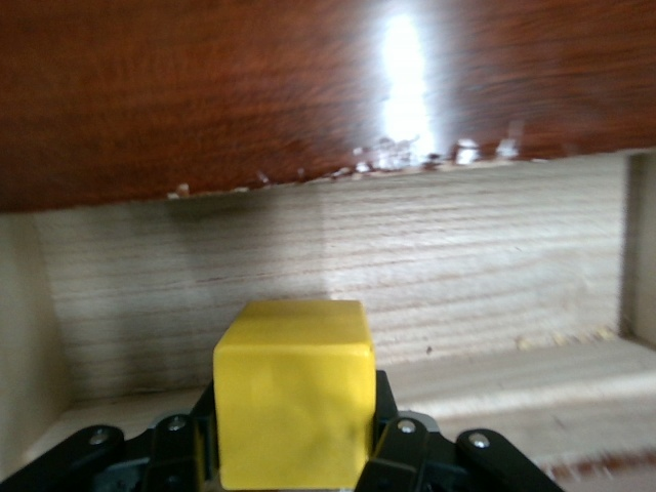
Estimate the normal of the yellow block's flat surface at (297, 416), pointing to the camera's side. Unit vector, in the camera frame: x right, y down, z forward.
x=0.02, y=0.11, z=-0.99

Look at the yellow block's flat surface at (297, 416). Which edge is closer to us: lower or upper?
Upper

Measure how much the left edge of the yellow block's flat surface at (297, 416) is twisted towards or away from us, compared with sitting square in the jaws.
Towards by 1 deg

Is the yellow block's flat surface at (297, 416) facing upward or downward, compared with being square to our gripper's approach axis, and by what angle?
0 deg

